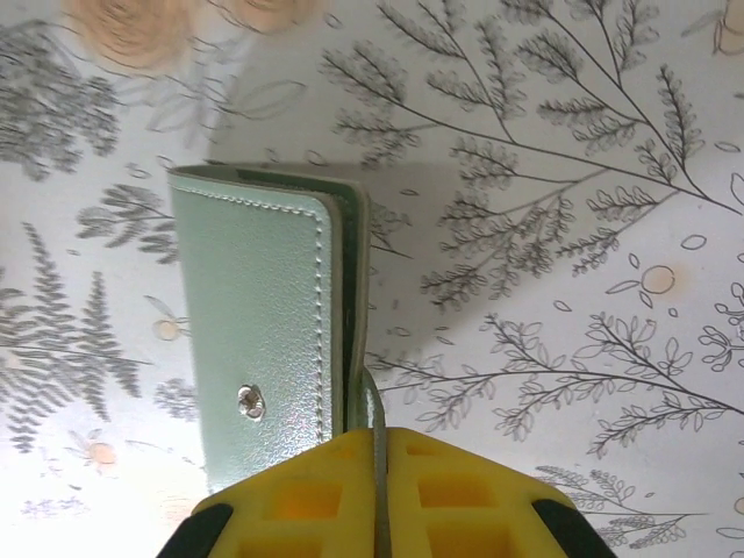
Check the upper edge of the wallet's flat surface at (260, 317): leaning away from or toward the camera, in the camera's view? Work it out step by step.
Normal (right, down, forward): (-0.58, 0.20, -0.79)
Result: toward

